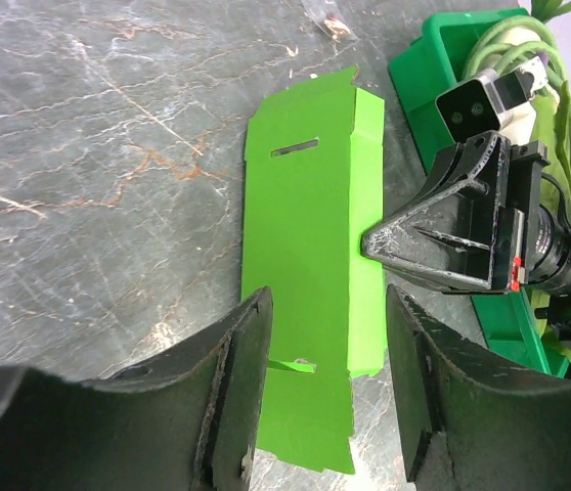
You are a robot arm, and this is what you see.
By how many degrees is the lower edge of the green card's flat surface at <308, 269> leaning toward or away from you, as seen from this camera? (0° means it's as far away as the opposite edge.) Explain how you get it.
Normal (right, down, forward): (-0.65, -0.13, -0.75)
Result: toward by 6°

